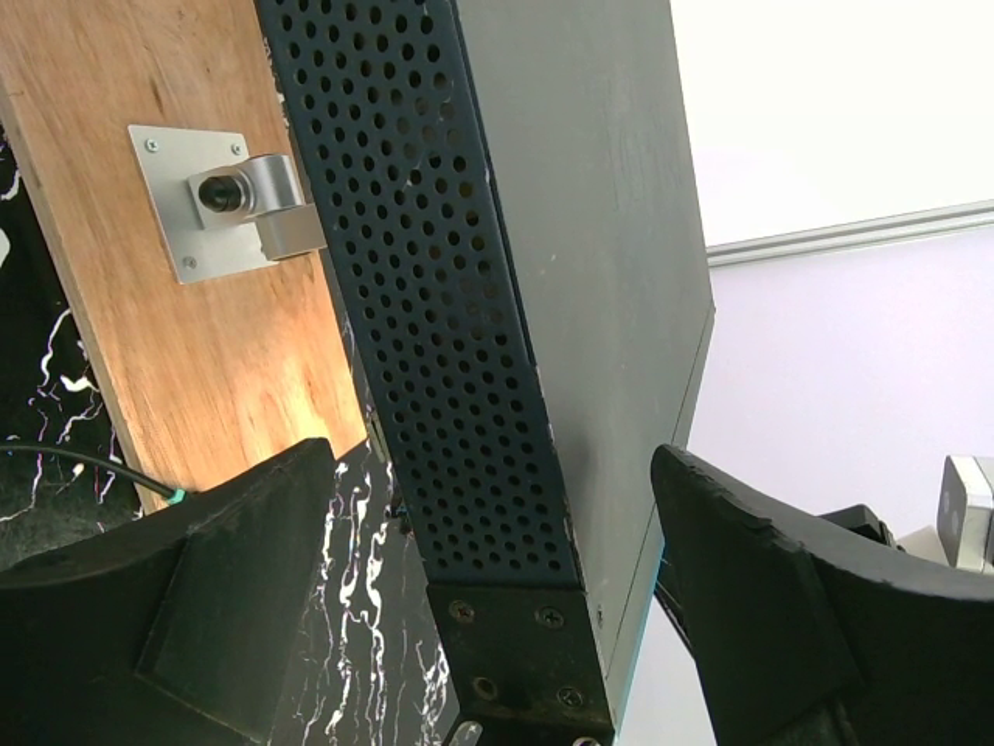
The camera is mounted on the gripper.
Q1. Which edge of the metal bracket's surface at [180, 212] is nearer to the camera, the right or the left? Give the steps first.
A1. Normal (right, down, forward): (0.91, -0.11, -0.39)
Result: the left edge

